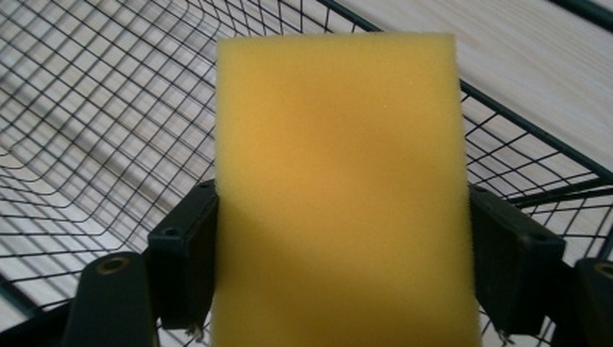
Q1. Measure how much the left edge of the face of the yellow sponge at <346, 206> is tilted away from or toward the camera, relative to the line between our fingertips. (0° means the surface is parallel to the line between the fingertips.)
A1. 0 degrees.

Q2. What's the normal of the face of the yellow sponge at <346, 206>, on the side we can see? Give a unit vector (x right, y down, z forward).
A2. (0.01, -0.08, -1.00)

